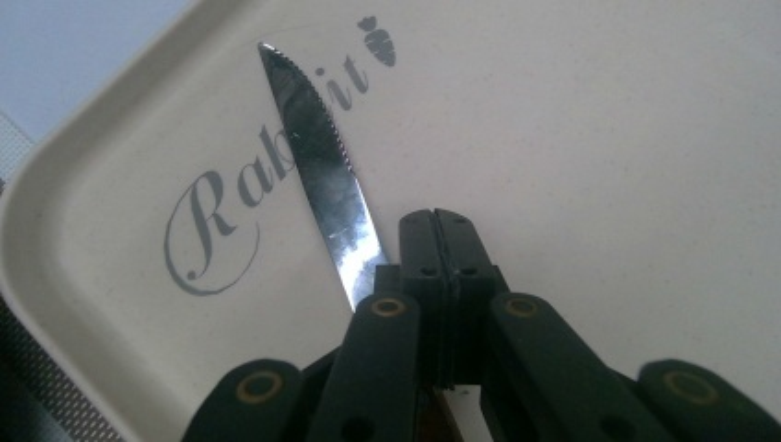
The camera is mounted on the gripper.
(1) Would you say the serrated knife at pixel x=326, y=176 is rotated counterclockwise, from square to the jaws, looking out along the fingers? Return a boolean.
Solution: true
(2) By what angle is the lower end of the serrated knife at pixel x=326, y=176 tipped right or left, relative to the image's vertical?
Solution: right by 21°
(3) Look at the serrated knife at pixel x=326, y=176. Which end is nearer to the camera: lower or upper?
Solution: the lower end
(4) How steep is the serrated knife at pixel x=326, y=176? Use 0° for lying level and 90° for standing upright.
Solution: 1°
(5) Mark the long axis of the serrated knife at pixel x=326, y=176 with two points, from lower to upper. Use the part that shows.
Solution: x=374, y=300 and x=274, y=38
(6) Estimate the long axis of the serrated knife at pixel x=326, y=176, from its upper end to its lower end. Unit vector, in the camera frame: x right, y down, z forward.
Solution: (0.37, 0.91, -0.21)
